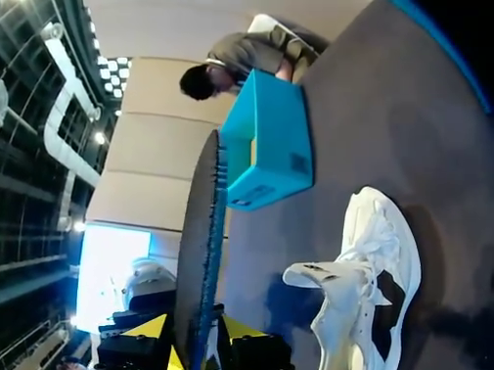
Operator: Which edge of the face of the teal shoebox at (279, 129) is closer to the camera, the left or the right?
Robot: Left
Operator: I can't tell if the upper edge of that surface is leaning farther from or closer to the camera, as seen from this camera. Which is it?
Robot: Farther
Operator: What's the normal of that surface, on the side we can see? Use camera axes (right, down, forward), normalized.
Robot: (0.39, -0.28, -0.88)
